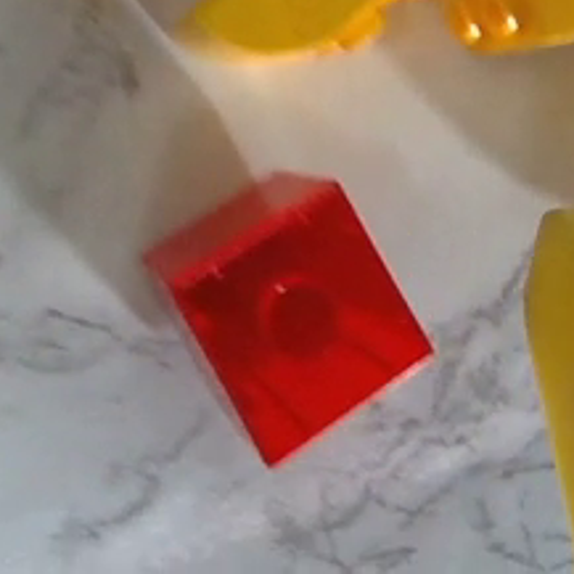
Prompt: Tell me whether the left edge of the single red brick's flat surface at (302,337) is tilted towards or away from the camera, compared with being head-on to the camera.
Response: Towards

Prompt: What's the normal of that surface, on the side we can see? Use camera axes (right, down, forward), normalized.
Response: x=0.24, y=0.06, z=-0.97

